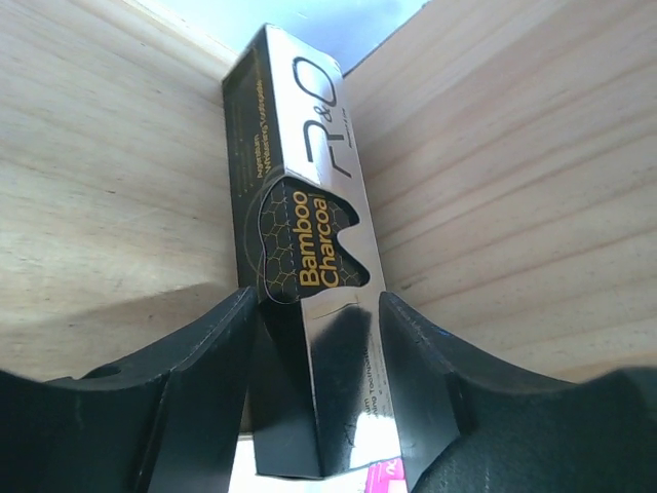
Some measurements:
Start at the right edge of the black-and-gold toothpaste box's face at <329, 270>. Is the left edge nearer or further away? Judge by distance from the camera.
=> nearer
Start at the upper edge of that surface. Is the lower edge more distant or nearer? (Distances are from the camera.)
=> nearer
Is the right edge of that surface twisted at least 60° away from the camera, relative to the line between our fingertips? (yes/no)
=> no
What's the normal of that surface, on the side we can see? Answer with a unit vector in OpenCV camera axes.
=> [0.61, -0.37, -0.70]
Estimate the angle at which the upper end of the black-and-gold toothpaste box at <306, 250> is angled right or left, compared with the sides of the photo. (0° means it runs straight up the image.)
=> 6° left
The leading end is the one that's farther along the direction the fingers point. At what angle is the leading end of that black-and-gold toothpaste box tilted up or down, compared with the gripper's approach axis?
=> 17° up
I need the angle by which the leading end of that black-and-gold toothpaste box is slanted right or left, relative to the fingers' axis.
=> 7° left
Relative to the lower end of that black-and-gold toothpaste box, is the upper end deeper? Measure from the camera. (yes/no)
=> yes
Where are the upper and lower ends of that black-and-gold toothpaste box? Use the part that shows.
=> <284, 24> and <329, 476>
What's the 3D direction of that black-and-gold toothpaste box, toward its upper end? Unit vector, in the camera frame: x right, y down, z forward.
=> [-0.11, -0.92, 0.38]
